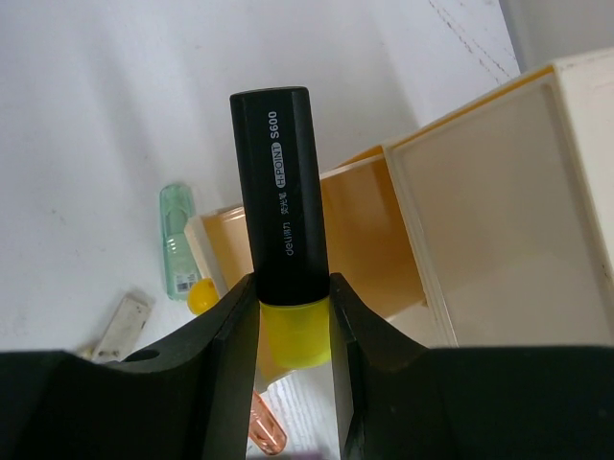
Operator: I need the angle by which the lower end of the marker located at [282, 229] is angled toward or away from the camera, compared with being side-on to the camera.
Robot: 23° away
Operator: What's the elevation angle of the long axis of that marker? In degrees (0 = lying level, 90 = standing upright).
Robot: 21°
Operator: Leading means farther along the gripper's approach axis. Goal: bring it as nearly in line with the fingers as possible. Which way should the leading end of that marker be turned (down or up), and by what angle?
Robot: turn it 62° down
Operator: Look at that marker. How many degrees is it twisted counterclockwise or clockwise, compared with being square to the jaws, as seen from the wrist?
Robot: 7° counterclockwise
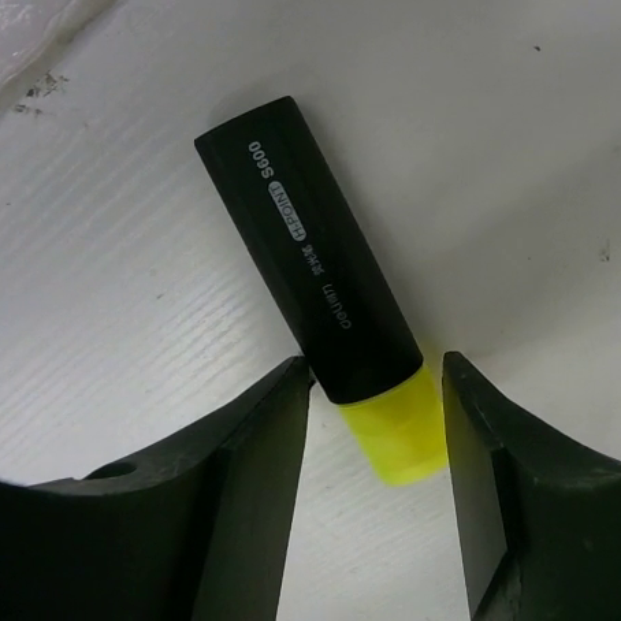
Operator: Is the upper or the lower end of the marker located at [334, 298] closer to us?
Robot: upper
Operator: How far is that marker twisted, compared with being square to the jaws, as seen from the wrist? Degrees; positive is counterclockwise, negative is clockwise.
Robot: 25
